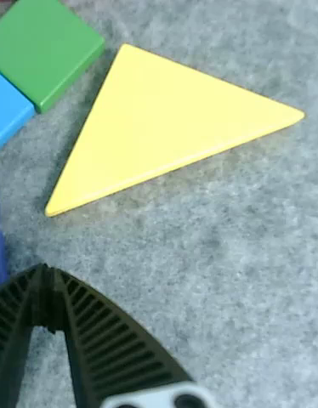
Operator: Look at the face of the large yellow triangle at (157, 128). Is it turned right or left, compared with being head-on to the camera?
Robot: Right.
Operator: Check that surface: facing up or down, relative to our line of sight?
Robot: Up.
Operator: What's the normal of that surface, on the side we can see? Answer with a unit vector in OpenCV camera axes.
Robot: (0.14, -0.18, -0.97)
